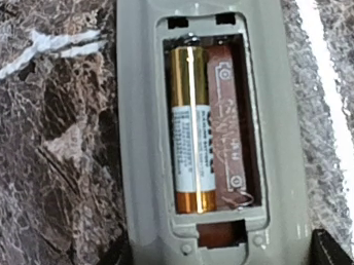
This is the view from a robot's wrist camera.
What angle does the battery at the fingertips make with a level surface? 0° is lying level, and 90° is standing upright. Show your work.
Ends: lower 197,213; upper 187,46
Axis, upper to lower (right, down, forward): [0.05, 1.00, -0.06]
Up: [-0.18, -0.10, -0.98]
Result: 3 degrees.
